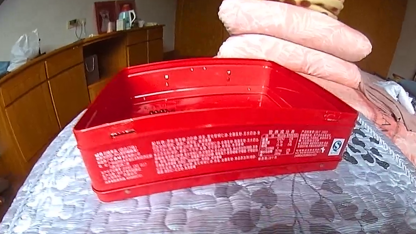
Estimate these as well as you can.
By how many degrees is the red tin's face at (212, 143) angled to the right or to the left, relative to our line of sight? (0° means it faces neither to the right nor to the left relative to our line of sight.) 14 deg right
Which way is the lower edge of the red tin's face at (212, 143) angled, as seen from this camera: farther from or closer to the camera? farther
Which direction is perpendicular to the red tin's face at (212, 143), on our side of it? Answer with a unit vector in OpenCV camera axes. (0.18, 0.40, -0.90)
